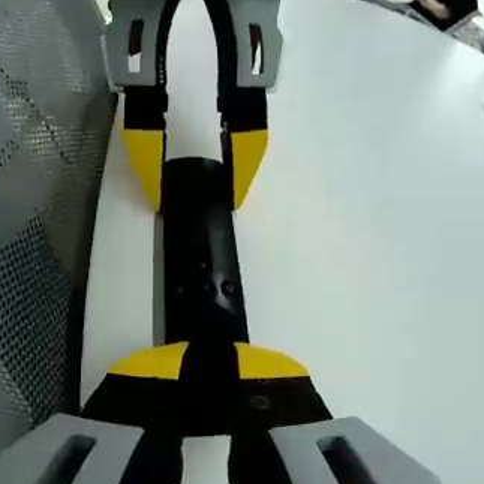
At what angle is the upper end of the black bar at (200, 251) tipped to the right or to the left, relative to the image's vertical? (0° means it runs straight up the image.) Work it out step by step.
Ends: upper (196, 157); lower (204, 344)
Result: Left by 2°.
